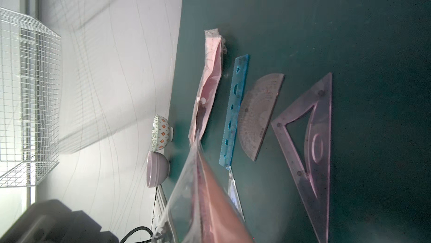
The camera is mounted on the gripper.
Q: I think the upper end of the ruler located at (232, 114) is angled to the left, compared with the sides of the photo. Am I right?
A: No
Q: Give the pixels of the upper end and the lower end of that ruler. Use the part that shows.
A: (243, 53) and (223, 168)
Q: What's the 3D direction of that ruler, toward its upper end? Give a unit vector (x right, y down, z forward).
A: [0.17, -0.99, -0.03]
